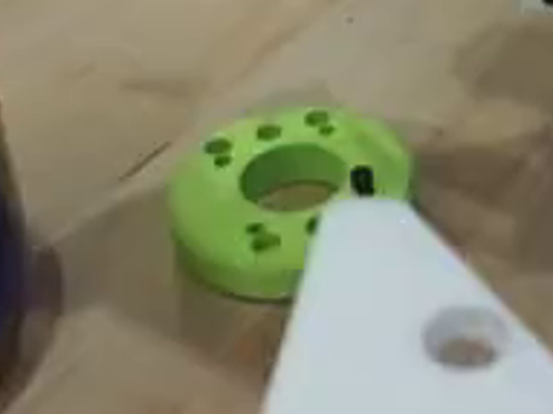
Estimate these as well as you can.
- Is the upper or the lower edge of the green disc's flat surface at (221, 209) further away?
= the upper edge
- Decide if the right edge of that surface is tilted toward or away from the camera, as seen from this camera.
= toward the camera
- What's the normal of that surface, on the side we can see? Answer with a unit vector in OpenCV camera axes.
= [-0.14, -0.72, -0.67]
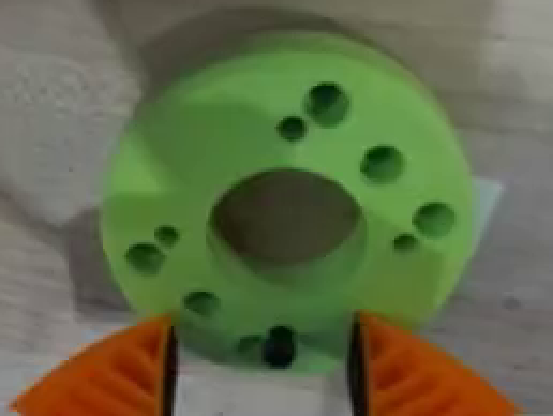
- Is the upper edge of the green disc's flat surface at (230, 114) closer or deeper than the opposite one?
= closer
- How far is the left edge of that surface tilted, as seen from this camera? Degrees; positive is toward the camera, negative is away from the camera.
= -3
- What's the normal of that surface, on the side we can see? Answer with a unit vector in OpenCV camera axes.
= [0.01, 0.49, -0.87]
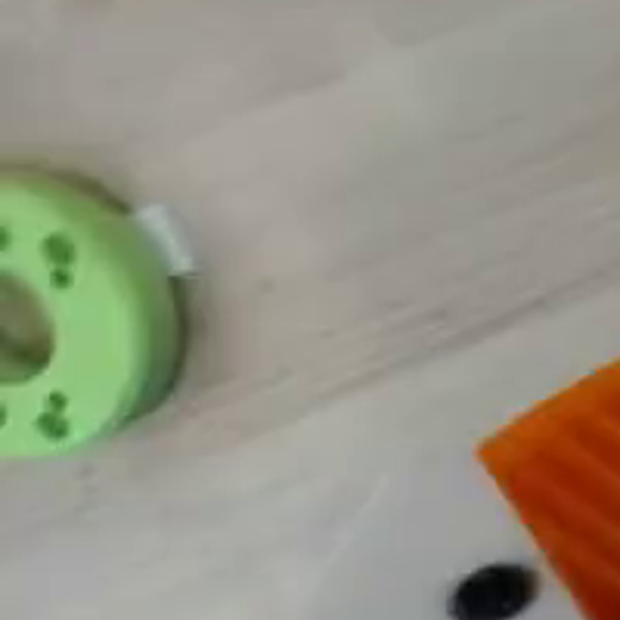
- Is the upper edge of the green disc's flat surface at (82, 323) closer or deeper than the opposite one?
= closer
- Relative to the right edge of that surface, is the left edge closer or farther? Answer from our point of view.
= farther
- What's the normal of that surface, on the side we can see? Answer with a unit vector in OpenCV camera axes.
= [-0.51, 0.25, -0.82]
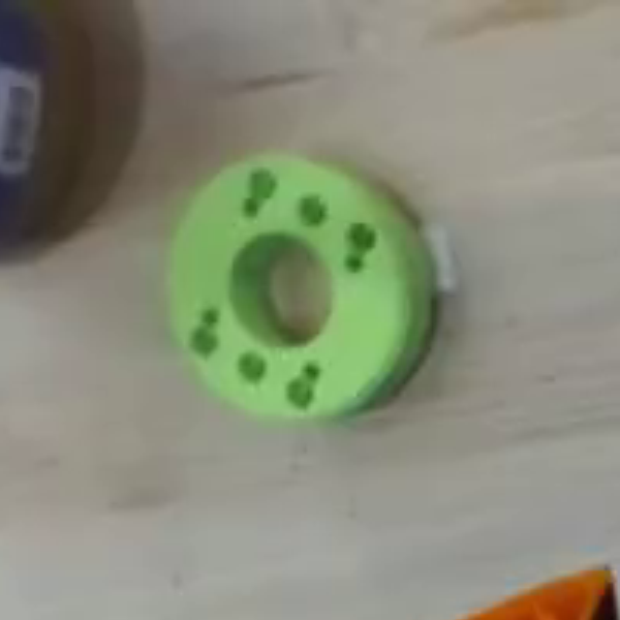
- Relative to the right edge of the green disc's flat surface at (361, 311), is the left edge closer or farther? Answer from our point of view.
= farther
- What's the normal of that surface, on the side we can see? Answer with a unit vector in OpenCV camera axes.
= [-0.54, -0.01, -0.84]
